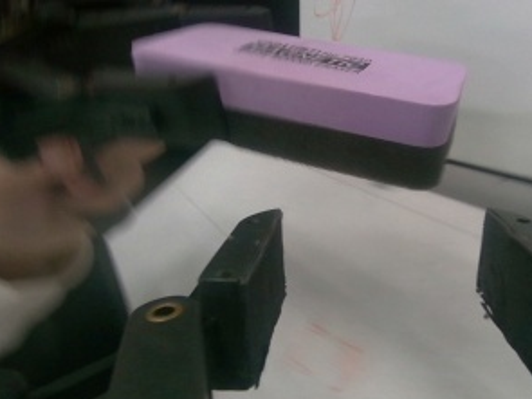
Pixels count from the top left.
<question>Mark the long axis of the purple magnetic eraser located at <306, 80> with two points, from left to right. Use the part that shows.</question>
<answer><134, 35> and <455, 120></answer>
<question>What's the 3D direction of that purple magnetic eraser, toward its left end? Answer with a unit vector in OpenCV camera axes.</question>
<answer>(-0.82, -0.31, 0.48)</answer>
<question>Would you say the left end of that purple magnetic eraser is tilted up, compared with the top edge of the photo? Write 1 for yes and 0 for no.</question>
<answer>1</answer>
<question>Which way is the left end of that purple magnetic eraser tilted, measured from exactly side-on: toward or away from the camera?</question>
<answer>away</answer>
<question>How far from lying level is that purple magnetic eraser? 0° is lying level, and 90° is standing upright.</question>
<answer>28 degrees</answer>
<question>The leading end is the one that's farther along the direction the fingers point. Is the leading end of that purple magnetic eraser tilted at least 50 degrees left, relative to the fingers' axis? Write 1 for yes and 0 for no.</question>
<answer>1</answer>
